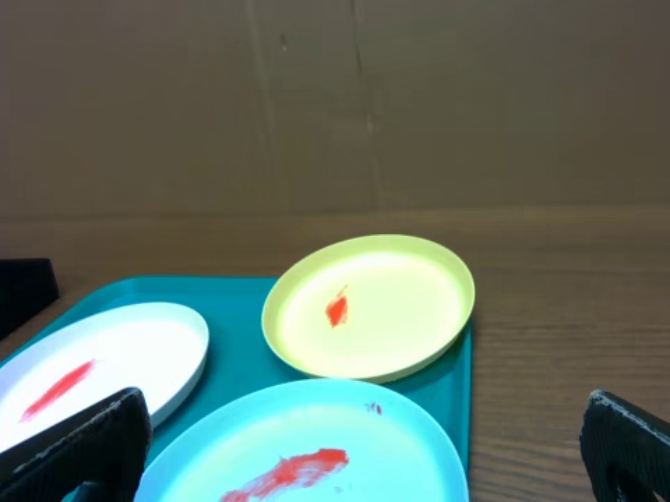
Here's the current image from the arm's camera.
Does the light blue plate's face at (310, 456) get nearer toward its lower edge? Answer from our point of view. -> Yep.
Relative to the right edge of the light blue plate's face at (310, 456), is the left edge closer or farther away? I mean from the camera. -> Farther away.
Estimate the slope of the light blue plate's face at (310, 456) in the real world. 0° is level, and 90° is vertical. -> 3 deg.
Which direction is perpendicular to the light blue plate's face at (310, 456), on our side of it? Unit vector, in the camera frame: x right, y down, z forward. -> [-0.13, -0.91, -0.39]
